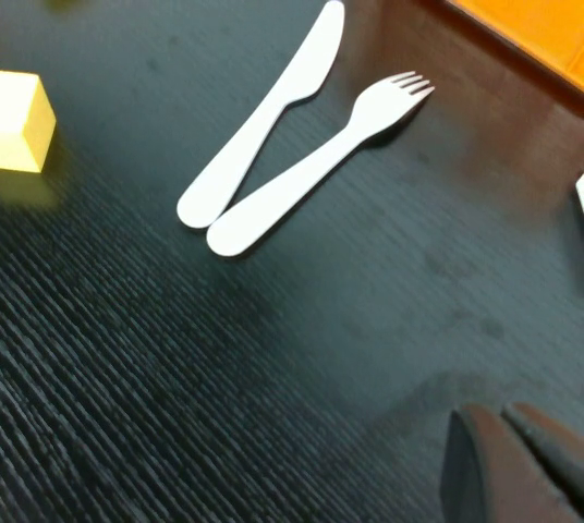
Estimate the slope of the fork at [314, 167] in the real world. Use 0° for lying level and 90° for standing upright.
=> 1°
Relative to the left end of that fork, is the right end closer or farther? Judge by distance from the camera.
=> farther
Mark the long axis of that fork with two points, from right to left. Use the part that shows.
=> [424, 74] and [213, 252]
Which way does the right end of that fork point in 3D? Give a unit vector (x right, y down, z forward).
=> (0.70, -0.62, 0.35)
